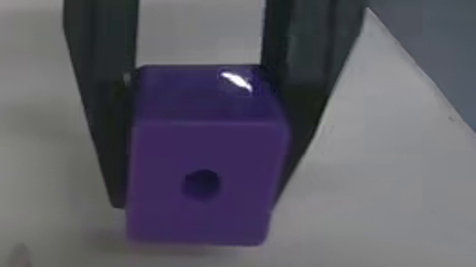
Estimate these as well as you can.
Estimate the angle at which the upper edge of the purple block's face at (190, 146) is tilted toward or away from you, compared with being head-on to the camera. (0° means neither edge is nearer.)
toward by 26 degrees

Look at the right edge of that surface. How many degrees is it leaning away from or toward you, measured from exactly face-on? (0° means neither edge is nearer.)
away by 6 degrees

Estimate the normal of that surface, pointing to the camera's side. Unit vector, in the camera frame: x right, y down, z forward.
x=0.15, y=0.42, z=-0.89

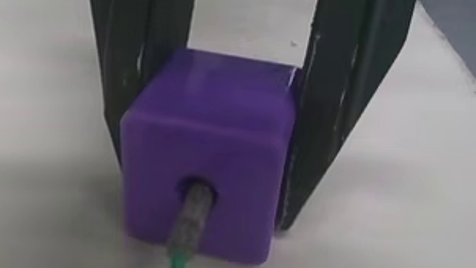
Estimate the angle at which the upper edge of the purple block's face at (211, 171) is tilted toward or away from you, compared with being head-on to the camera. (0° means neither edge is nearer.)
toward by 34 degrees

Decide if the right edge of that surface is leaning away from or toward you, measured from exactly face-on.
toward

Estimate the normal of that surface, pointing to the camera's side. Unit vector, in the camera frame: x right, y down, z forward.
x=-0.16, y=0.50, z=-0.85

